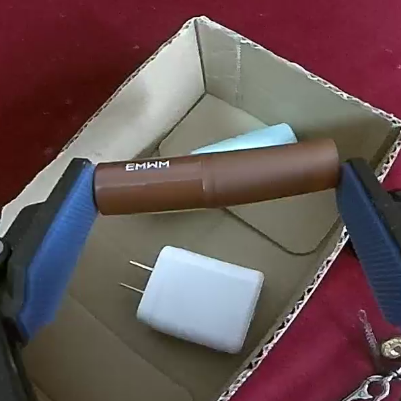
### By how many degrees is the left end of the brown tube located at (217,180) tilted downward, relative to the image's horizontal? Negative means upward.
6

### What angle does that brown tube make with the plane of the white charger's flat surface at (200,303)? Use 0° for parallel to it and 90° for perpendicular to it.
3 degrees

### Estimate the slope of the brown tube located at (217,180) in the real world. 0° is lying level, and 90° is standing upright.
2 degrees

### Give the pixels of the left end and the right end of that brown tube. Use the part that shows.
(94,189) and (339,164)

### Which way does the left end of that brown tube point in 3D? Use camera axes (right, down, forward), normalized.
x=-0.99, y=0.10, z=0.03

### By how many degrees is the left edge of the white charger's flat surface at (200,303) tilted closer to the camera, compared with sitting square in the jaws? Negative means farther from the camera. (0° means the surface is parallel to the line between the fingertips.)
-4

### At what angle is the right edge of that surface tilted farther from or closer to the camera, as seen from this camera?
6 degrees closer

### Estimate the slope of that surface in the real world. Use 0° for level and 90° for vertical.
0 degrees

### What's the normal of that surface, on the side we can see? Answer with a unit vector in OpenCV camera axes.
x=-0.11, y=-0.32, z=-0.94

